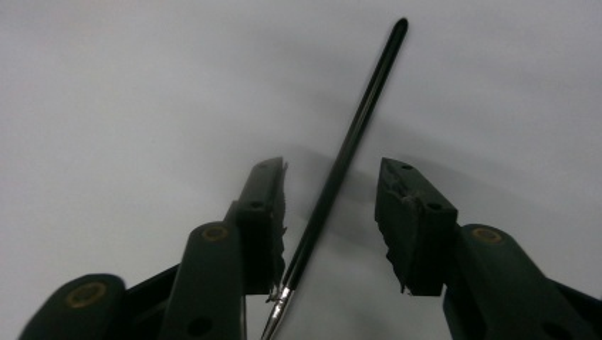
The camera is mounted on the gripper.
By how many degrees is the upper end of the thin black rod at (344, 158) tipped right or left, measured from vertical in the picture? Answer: 23 deg right
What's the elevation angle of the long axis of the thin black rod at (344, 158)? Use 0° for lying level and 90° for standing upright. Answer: 0 deg
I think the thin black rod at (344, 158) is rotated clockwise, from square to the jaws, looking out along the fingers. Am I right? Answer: Yes
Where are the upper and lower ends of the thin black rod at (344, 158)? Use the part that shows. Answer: (404, 18) and (288, 287)
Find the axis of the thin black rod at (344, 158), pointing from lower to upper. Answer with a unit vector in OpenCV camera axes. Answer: (0.40, -0.91, 0.04)
